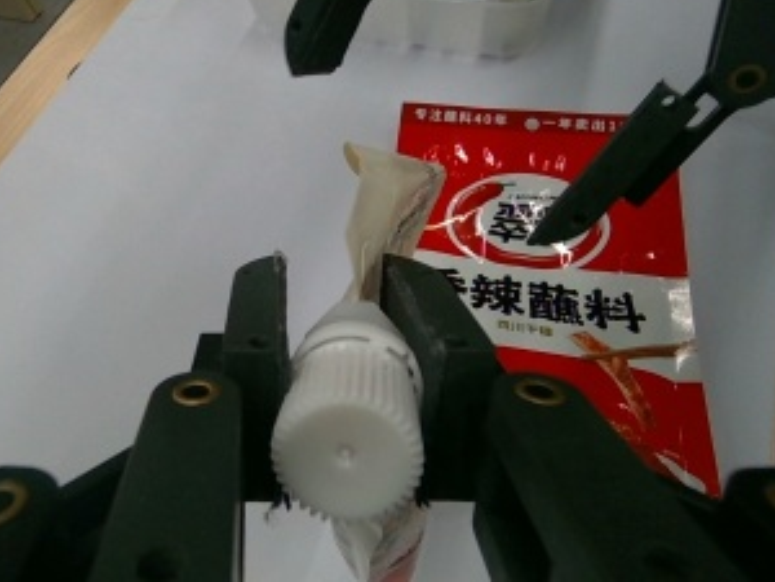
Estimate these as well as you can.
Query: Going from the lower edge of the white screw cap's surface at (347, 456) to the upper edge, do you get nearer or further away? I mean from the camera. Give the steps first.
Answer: Normal (right, down, forward): (0.09, 0.21, -0.97)
Result: Nearer.
